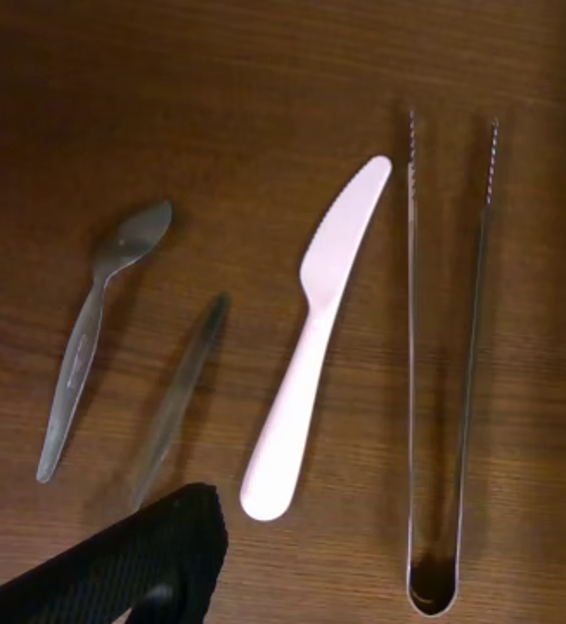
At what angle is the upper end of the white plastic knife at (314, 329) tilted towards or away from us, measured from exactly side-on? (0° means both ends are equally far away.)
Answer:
away by 7 deg
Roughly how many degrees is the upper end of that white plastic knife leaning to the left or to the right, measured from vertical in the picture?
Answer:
right by 16 deg
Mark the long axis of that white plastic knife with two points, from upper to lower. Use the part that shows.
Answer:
(365, 150) and (261, 520)
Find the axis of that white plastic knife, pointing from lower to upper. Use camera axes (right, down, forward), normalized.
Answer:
[0.27, -0.95, 0.13]
